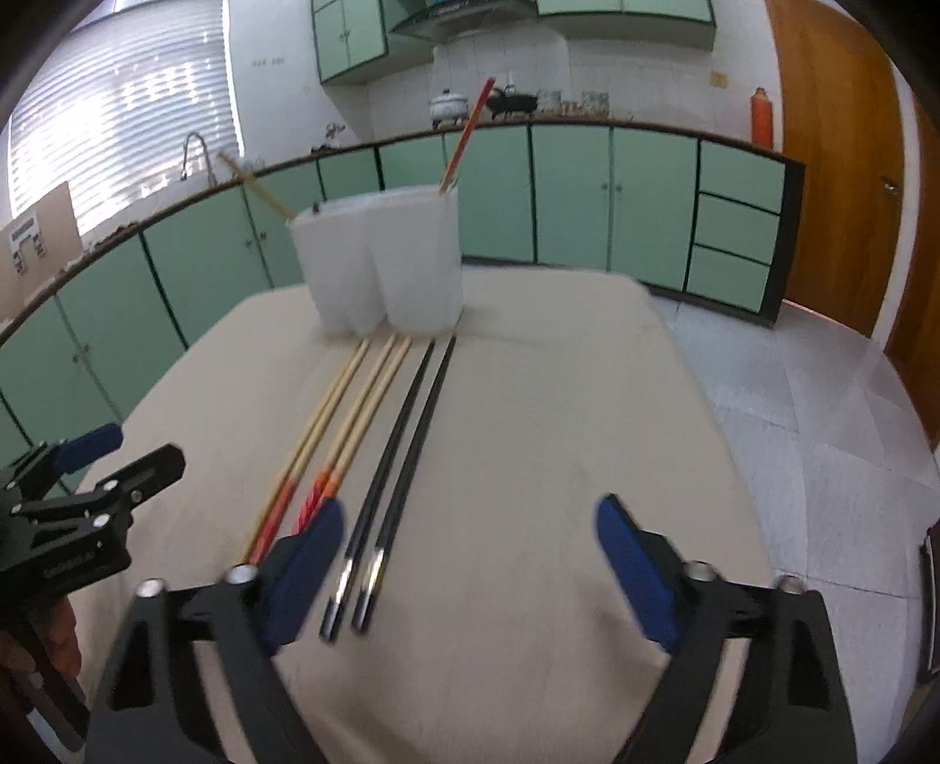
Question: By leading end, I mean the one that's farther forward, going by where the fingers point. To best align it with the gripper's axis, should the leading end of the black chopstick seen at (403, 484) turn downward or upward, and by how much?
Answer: turn it down by 26°

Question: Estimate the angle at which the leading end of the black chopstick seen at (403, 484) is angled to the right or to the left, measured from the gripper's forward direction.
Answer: right by 9°

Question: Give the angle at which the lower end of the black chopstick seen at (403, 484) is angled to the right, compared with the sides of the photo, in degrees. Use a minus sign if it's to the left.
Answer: -18

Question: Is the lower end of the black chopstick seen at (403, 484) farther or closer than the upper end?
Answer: closer

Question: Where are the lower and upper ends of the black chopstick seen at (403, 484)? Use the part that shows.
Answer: (357, 632) and (454, 335)

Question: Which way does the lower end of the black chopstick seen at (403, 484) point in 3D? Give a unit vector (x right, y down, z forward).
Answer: x=-0.15, y=0.60, z=-0.78

